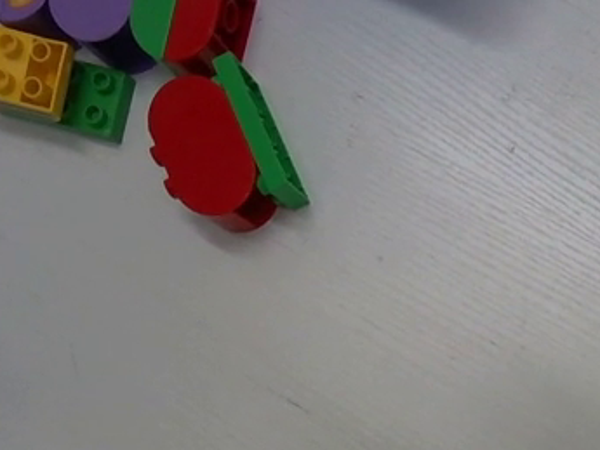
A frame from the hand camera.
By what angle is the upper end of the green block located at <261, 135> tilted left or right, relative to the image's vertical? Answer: 23° left
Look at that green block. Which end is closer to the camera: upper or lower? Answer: lower
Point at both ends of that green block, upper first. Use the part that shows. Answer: <226, 53> and <293, 210>
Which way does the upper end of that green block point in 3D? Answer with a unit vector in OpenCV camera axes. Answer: x=-0.37, y=-0.89, z=0.27
